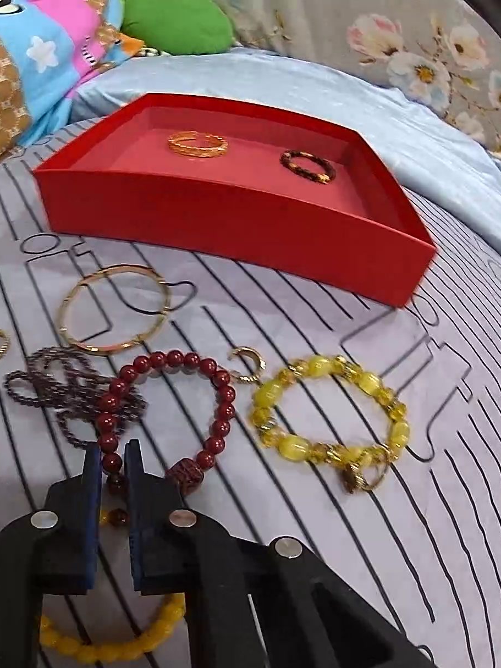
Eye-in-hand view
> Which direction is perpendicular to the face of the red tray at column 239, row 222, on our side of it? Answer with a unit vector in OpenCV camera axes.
(-0.14, 0.77, -0.62)
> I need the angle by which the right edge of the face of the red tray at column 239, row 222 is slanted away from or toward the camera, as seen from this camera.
8° toward
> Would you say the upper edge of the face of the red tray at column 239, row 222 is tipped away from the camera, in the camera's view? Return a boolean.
false
